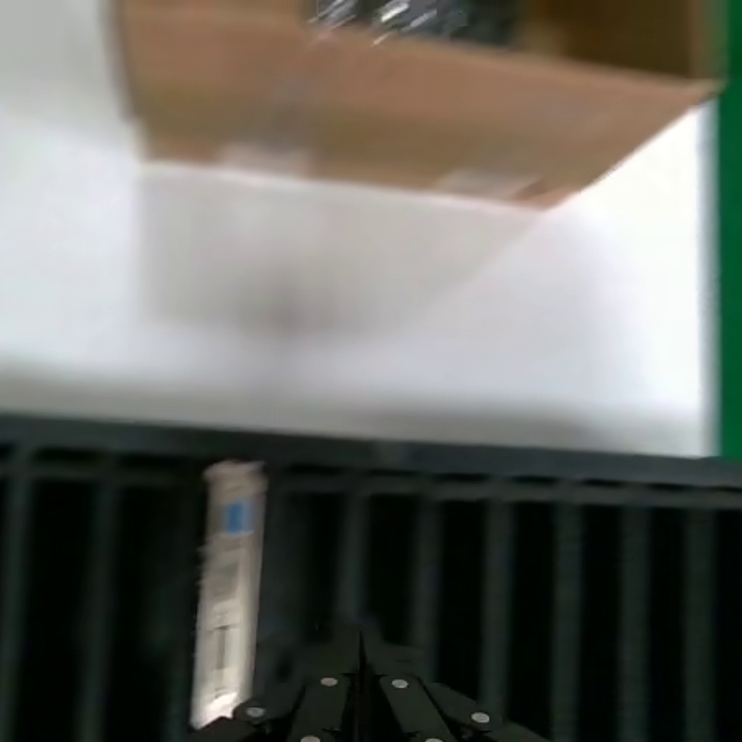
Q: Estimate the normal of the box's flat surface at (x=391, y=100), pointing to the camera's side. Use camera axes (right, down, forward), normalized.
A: (-0.04, 0.99, -0.14)
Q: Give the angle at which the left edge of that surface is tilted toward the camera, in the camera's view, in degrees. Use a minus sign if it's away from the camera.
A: -2
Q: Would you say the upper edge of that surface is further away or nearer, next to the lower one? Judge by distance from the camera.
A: Nearer.
